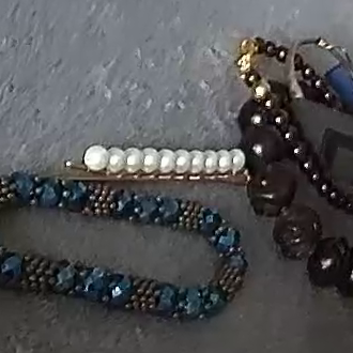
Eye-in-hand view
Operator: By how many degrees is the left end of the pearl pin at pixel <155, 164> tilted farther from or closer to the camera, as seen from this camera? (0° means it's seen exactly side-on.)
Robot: 38° closer to the camera.
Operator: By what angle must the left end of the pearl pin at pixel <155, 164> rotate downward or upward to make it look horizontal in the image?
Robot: Turn it 2° downward.
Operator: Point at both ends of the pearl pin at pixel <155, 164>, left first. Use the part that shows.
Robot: <64, 160> and <245, 166>
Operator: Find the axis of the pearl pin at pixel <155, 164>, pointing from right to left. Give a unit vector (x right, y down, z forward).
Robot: x=-0.78, y=-0.03, z=-0.63
